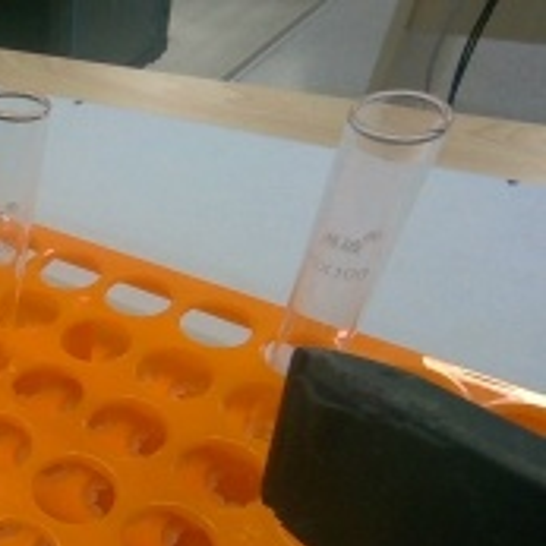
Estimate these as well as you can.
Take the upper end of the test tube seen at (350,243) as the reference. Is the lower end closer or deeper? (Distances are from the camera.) deeper
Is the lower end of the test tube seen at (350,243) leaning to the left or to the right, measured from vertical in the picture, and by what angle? 22° to the left
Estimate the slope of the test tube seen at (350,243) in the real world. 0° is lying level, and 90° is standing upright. 80°
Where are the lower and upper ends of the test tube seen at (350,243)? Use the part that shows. (295,375) and (413,92)
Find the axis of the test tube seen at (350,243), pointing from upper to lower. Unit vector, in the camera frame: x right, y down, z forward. x=-0.16, y=0.68, z=0.71
